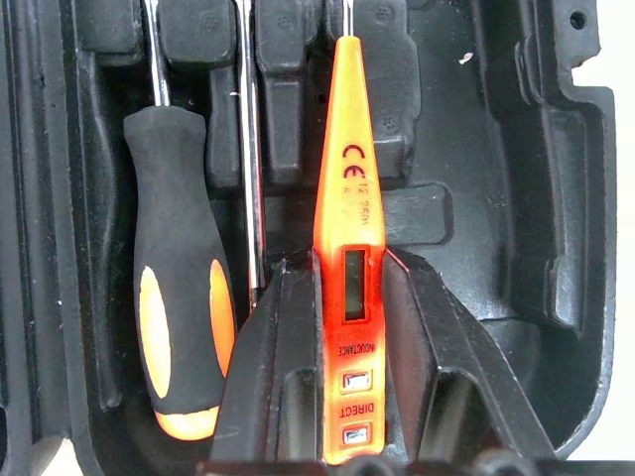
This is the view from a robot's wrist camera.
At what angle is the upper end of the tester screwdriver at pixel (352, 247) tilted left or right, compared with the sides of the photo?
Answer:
left by 1 degree
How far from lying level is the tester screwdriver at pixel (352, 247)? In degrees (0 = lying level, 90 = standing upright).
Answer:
4 degrees
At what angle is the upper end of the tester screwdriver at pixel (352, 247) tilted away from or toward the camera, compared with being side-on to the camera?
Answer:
toward by 4 degrees
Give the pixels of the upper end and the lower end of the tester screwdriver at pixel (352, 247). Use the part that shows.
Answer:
(347, 35) and (355, 463)
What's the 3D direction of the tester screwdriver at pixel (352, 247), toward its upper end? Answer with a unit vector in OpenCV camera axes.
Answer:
x=-0.02, y=-1.00, z=-0.02
